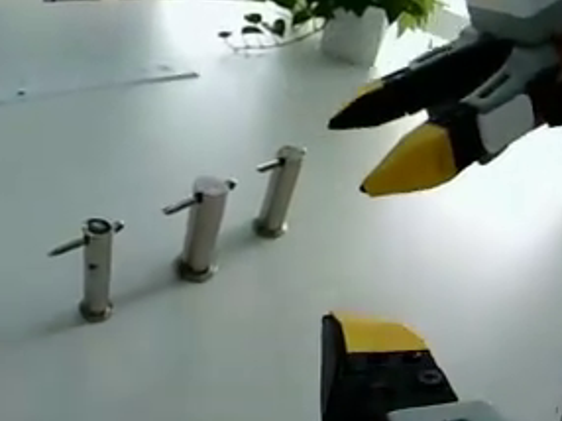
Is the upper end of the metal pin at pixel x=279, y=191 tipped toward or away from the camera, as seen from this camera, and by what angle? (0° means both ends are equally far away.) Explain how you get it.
Ends: upper x=291, y=145; lower x=267, y=237
Axis, lower to upper (right, down, forward): [0.23, -0.83, -0.51]
Result: Toward by 29 degrees
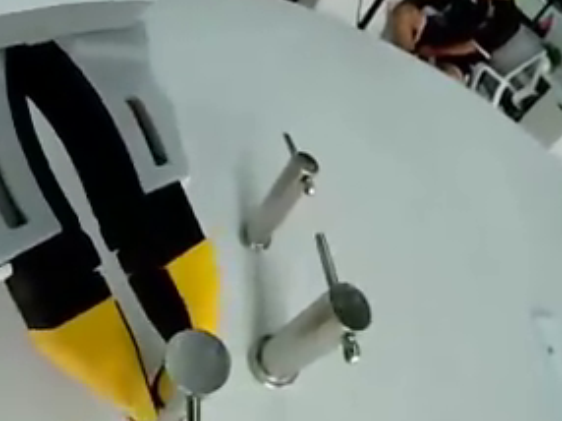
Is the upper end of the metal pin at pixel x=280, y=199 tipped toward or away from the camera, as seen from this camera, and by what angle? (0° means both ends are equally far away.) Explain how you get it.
Ends: upper x=314, y=153; lower x=246, y=246
Axis, lower to upper (right, down, forward): [0.45, -0.59, -0.67]
Result: Toward by 42 degrees
